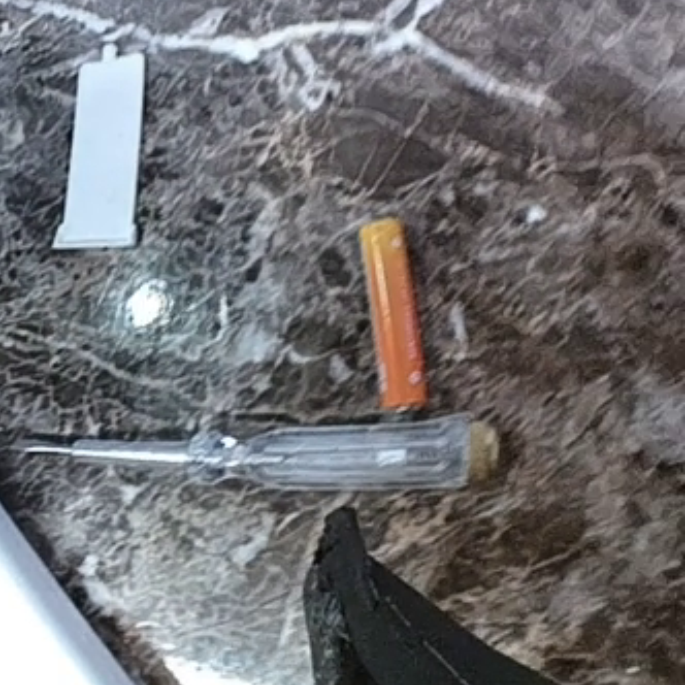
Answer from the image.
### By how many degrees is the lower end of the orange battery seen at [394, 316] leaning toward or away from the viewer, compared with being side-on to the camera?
Toward by 10 degrees.

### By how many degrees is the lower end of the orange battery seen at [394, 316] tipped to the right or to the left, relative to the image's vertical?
Right by 8 degrees.

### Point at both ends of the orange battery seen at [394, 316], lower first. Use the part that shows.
[405, 412] and [379, 220]

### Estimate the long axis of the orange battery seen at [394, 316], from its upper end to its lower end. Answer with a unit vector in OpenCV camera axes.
x=0.13, y=0.98, z=-0.15

